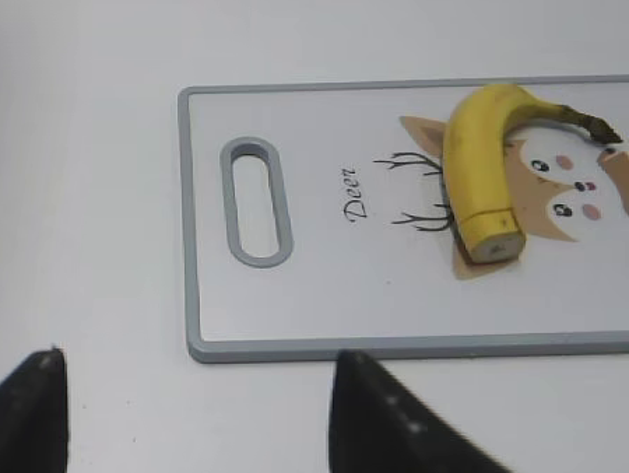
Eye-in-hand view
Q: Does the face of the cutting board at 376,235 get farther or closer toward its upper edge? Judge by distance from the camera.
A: farther
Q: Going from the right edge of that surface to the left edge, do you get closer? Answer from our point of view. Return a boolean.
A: true
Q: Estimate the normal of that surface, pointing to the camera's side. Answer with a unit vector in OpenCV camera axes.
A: (0.13, -0.62, -0.78)
